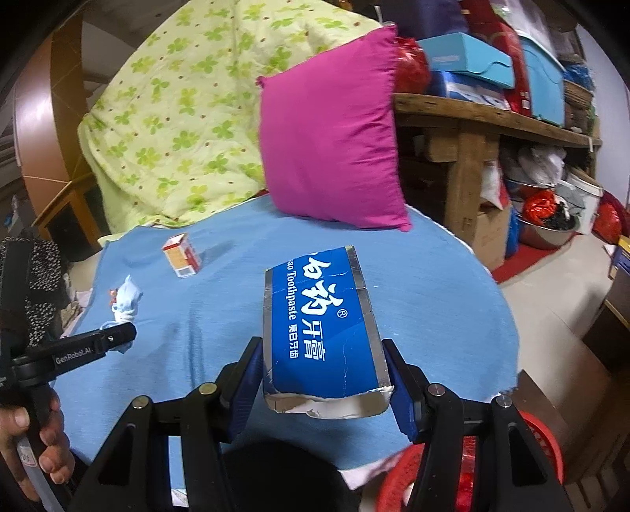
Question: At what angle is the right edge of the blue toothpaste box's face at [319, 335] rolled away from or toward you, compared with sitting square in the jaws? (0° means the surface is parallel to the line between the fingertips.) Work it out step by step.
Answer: Normal (right, down, forward): x=-0.17, y=-0.74, z=-0.65
Line between the fingertips: x=1.00, y=0.00, z=-0.01
Result: Toward by 10 degrees.

